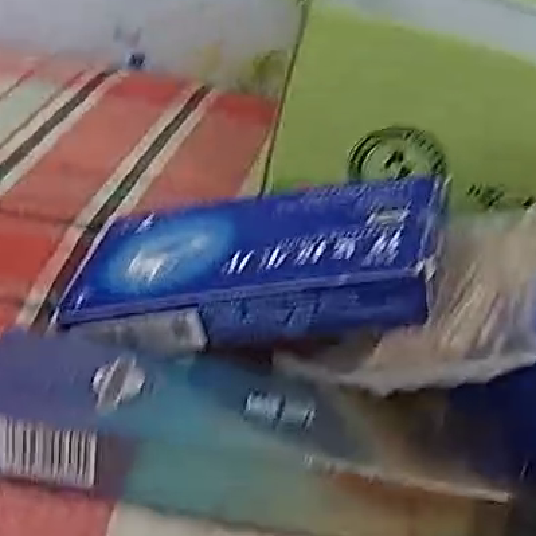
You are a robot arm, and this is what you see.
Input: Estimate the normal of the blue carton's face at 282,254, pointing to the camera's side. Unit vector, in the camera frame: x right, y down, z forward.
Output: (-0.26, -0.82, -0.51)
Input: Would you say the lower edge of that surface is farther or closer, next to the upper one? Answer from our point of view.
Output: Closer
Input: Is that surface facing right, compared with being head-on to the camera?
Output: Nope
